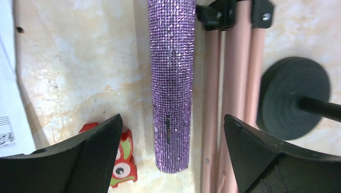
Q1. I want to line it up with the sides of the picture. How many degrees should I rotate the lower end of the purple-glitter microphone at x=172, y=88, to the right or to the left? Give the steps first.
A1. Ends: lower x=172, y=172; upper x=171, y=0
Result: 0°

